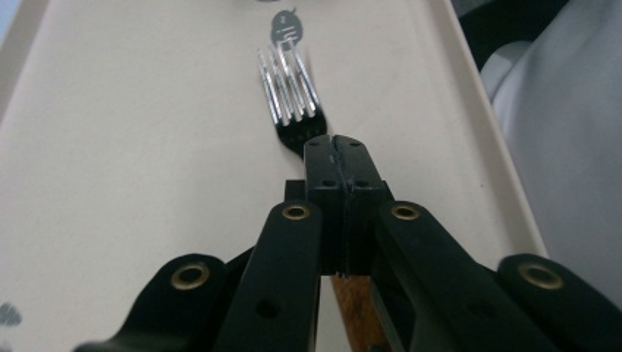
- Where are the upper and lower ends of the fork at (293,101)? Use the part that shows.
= (278,43) and (307,155)
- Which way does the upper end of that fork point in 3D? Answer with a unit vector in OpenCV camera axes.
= (-0.23, -0.88, 0.42)
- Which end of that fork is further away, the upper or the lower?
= Upper
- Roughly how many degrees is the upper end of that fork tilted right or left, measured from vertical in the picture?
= Left by 15°
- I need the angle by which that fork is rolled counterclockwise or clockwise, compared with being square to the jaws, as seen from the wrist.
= Counterclockwise by 18°
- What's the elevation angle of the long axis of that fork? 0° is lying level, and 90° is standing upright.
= 0°
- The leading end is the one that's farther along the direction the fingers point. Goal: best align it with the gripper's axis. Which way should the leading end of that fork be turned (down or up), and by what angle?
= Turn it down by 47°
